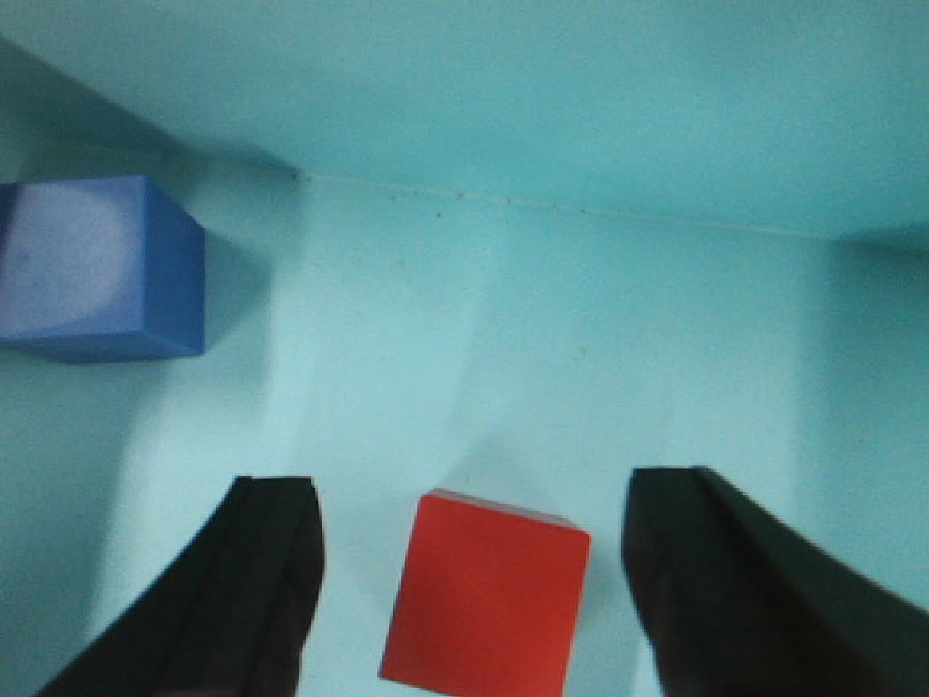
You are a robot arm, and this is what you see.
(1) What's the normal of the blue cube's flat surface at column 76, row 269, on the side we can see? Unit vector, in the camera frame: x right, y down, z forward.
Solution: [0.00, -0.21, -0.98]
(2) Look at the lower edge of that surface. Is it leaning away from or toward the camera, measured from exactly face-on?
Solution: toward
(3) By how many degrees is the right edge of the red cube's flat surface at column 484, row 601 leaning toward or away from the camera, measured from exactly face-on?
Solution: 1° away
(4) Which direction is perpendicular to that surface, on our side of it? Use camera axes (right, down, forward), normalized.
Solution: [0.00, -0.19, -0.98]
